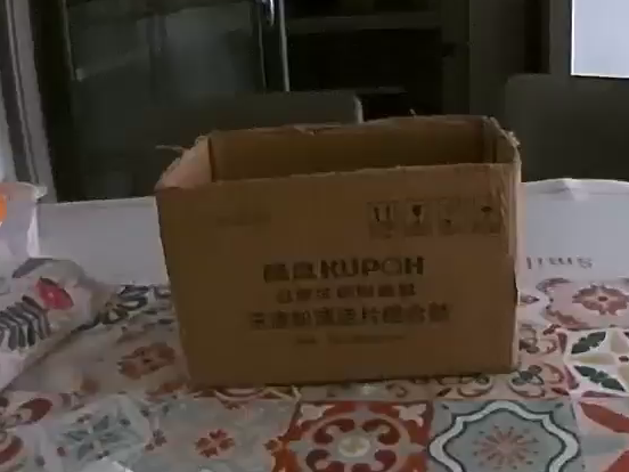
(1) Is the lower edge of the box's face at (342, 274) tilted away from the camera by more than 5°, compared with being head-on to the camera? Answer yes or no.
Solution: yes
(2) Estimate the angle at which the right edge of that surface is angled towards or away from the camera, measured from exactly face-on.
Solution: towards the camera by 5°
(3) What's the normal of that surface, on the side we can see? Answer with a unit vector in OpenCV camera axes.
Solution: x=-0.12, y=0.39, z=-0.91
